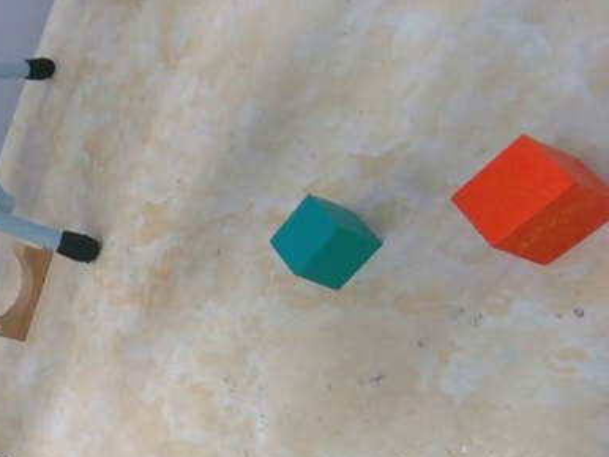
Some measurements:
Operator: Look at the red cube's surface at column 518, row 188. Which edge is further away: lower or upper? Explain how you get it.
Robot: Normal (right, down, forward): x=-0.68, y=-0.30, z=-0.67
Result: Upper.
